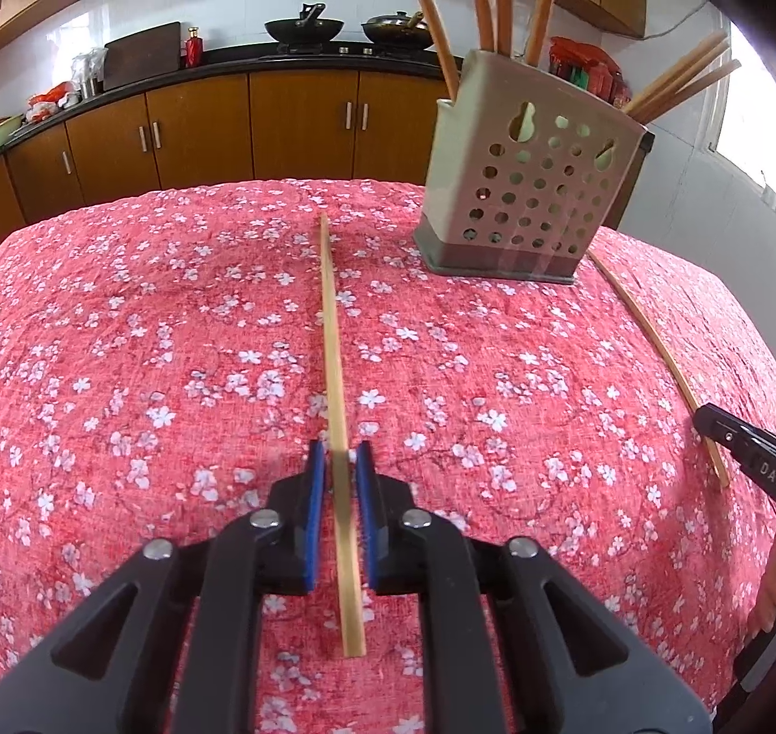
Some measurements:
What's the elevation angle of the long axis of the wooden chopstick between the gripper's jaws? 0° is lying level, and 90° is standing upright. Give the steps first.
Ends: upper (323, 213); lower (355, 656)
Axis, lower to upper (right, down, forward): x=-0.15, y=-0.78, z=0.61
Up: x=0.16, y=-0.63, z=-0.76
Result: 0 degrees
